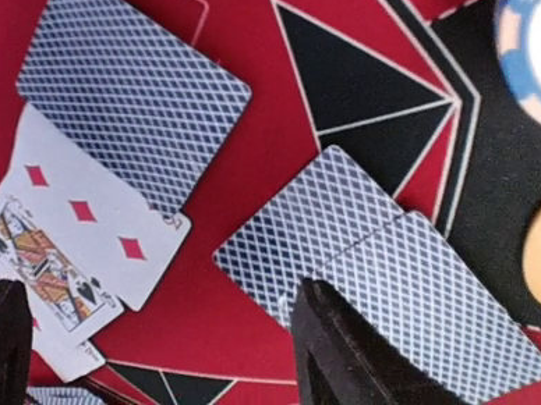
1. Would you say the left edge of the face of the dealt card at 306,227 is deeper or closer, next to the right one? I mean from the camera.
Deeper.
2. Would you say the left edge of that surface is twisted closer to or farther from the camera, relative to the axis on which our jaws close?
Farther.
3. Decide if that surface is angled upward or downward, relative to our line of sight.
Down.
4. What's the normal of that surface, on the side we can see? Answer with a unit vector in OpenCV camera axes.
(-0.34, 0.37, -0.86)
